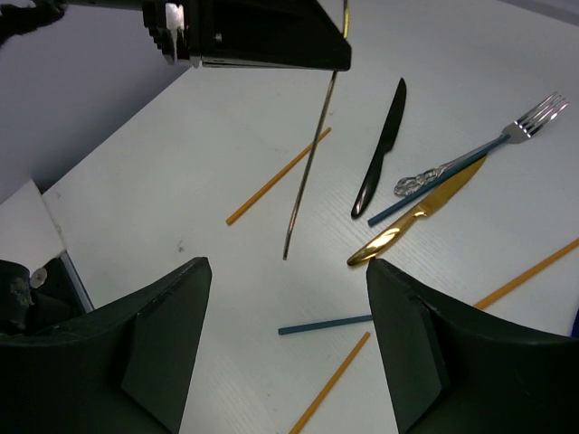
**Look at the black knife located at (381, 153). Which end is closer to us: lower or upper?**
Lower

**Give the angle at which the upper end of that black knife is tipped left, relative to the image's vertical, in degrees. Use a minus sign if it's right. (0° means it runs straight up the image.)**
-20

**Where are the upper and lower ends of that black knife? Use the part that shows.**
(408, 79) and (356, 220)

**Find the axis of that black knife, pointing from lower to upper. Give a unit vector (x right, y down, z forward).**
[0.38, -0.87, 0.31]

